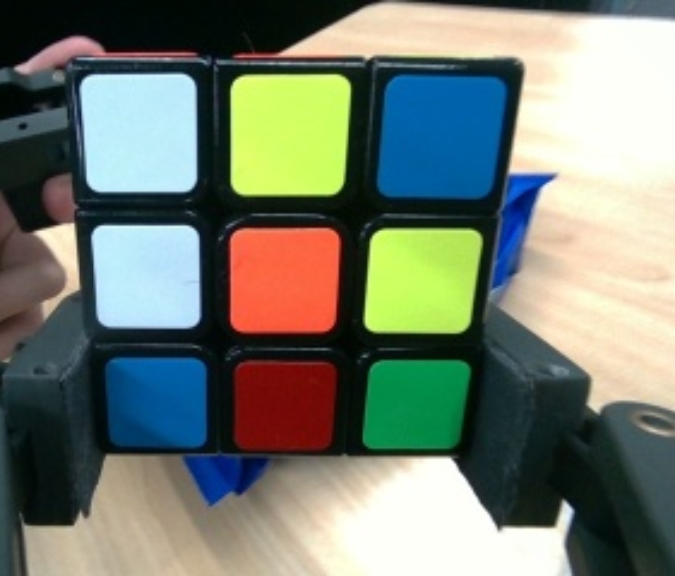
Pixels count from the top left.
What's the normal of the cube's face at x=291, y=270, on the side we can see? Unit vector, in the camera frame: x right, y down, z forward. (0.19, 0.30, -0.94)
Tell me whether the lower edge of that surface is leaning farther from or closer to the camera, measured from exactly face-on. Farther.
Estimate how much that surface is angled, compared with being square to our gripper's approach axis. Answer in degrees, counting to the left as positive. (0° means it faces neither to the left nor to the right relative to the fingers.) 1
